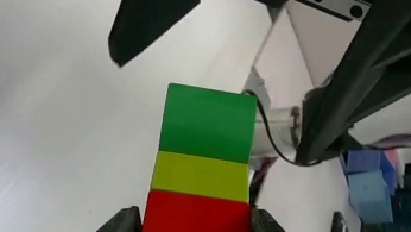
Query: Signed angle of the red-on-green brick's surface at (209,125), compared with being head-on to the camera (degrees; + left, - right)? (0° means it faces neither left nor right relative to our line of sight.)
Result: -5
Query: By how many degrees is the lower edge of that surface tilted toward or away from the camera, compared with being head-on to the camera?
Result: 15° toward the camera
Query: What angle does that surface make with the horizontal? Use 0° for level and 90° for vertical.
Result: 53°
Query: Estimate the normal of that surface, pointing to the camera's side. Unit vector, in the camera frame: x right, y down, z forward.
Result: x=0.07, y=-0.28, z=-0.96
